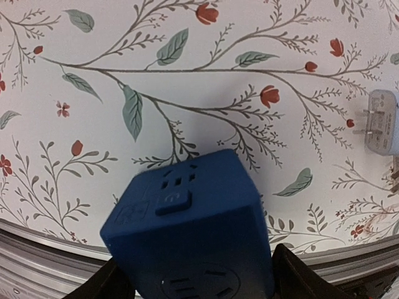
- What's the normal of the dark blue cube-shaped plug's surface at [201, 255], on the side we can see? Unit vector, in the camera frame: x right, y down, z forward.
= (0.00, 0.25, -0.97)
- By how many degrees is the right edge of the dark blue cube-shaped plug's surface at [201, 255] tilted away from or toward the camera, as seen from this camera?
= away by 1 degree
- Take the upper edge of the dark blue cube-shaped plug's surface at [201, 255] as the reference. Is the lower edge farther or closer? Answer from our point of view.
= farther
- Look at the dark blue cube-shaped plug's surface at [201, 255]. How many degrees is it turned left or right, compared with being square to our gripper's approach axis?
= 0 degrees
